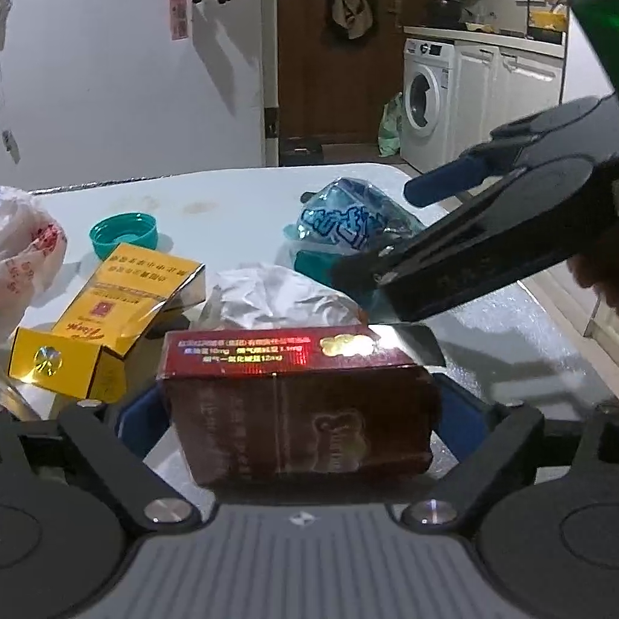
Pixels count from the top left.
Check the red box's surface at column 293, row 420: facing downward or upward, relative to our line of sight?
Down.
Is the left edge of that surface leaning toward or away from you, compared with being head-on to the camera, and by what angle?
Toward by 1°.
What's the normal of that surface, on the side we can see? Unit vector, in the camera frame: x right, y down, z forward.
x=0.06, y=0.31, z=-0.95
